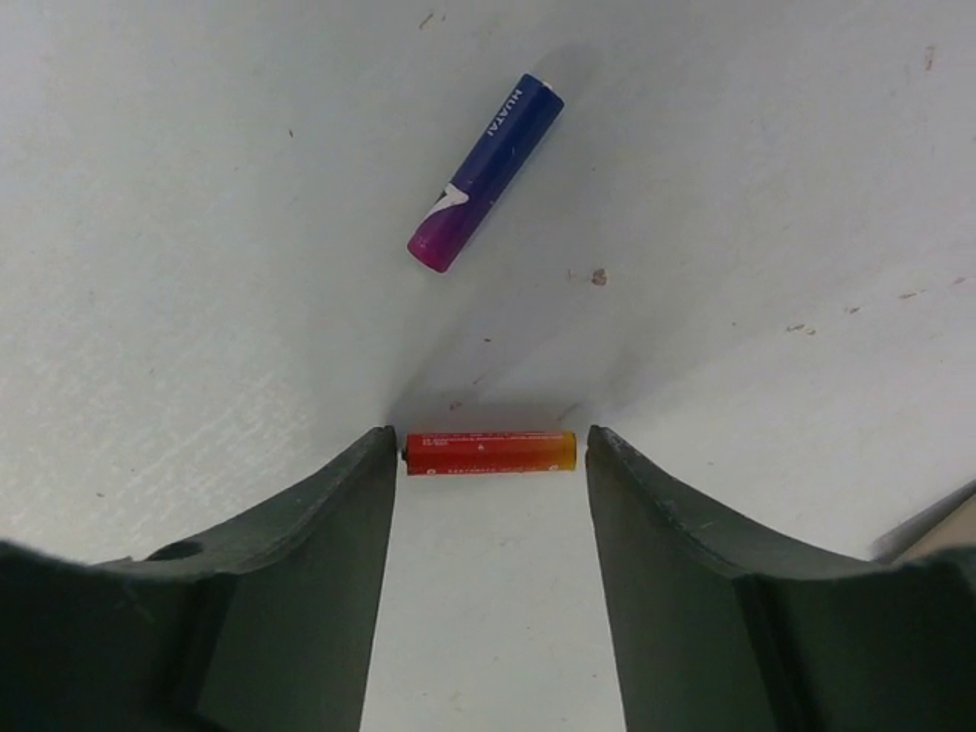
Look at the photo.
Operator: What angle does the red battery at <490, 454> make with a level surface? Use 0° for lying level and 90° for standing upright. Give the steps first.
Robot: Ends: right <576, 450>; left <404, 457>
Axis, left to right (right, down, forward): x=0.99, y=-0.02, z=0.13
Up: x=0.13, y=0.42, z=-0.90
Result: 0°.
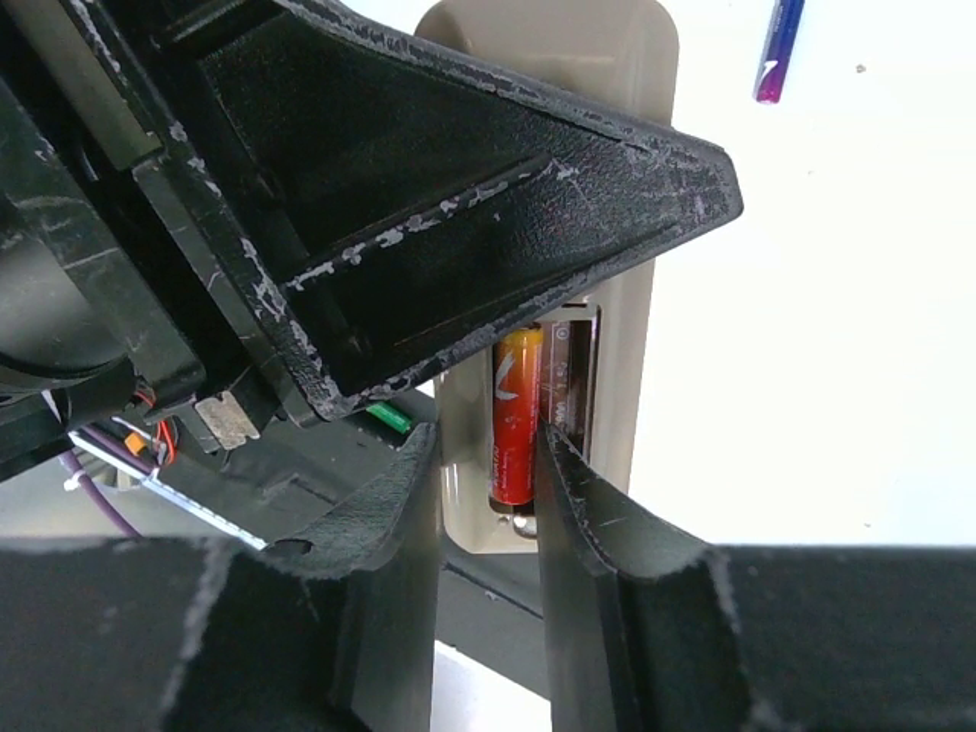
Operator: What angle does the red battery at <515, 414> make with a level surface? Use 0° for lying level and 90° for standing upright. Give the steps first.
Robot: Ends: lower <511, 505>; upper <518, 325>
Axis, upper to lower (right, down, forward): x=-0.02, y=0.93, z=0.36
Up: x=-0.21, y=0.28, z=-0.94
Result: 4°.
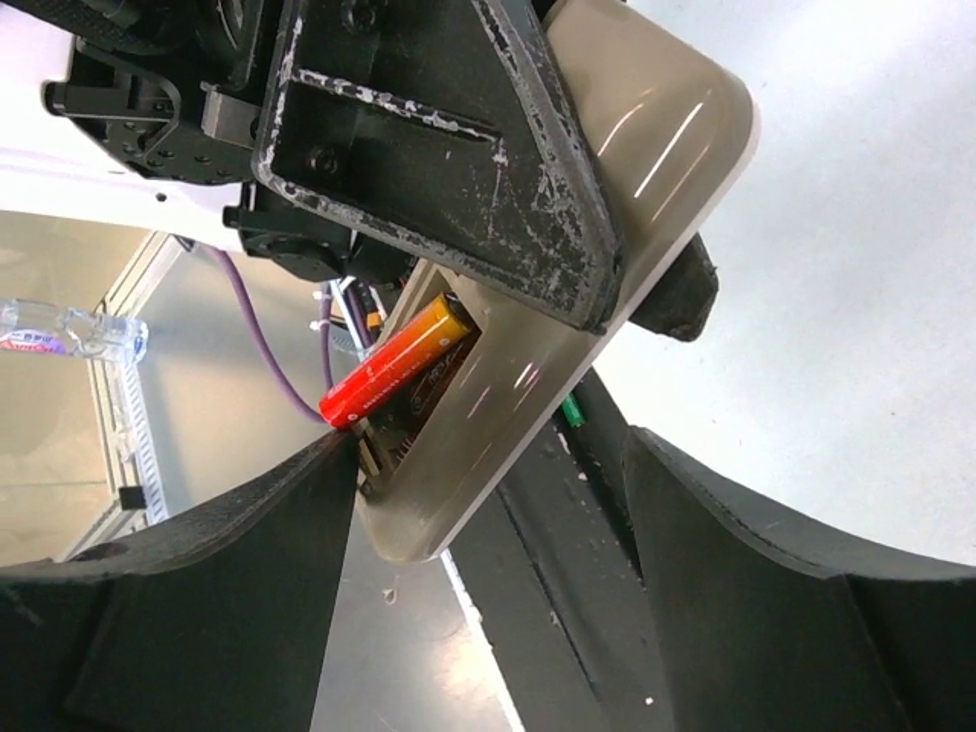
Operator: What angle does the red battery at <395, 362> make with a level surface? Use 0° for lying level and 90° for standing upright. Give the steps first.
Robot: Ends: right <460, 306>; left <328, 421>
Axis, left to right (right, down, forward): x=0.74, y=-0.60, z=-0.31
Up: x=-0.58, y=-0.13, z=-0.80
Result: 6°.
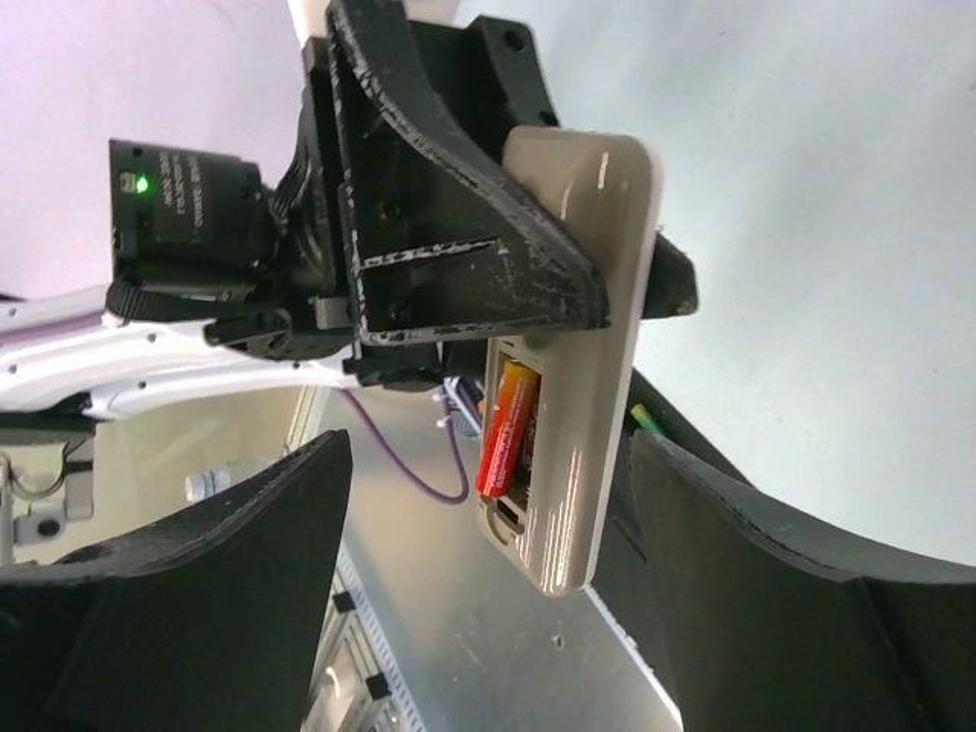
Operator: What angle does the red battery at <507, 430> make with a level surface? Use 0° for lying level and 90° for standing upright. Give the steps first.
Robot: Ends: upper <525, 365>; lower <488, 496>
Axis, lower to upper (right, down, forward): x=0.24, y=-0.92, z=-0.33
Up: x=-0.78, y=0.01, z=-0.63
Result: 1°.
